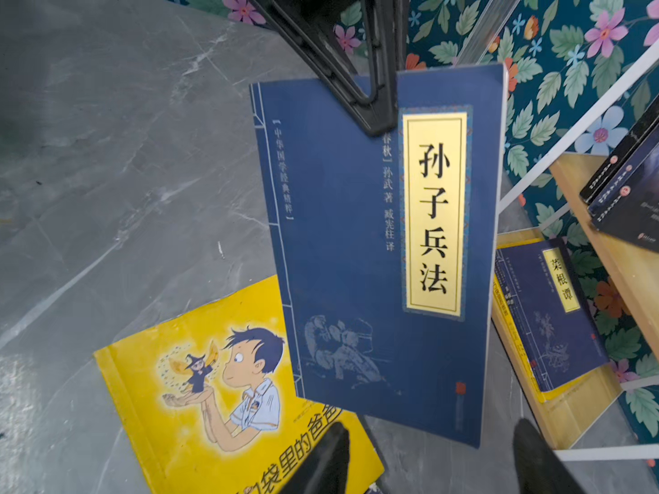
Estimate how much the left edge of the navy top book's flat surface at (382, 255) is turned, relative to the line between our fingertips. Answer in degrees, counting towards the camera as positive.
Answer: -20
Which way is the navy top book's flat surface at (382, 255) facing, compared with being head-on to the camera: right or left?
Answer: Left.
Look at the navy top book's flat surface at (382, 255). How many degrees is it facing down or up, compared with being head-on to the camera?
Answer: Down by 18°.
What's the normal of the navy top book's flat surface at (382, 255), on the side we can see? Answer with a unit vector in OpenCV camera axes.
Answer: [-0.59, 0.25, -0.77]
